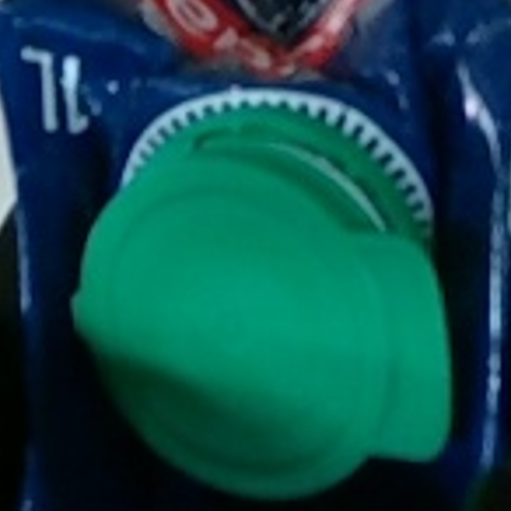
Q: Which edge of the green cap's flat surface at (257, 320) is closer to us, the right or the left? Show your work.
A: Normal (right, down, forward): [-0.31, 0.44, -0.84]
Result: right
